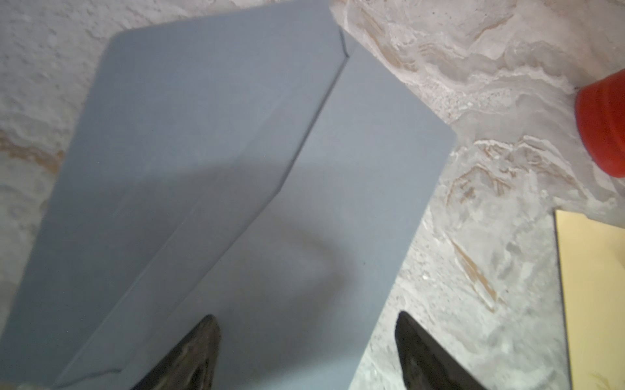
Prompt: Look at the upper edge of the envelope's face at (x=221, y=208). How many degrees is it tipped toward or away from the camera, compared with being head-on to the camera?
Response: away from the camera by 7°

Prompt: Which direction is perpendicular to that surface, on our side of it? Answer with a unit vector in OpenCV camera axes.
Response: [0.29, -0.18, -0.94]

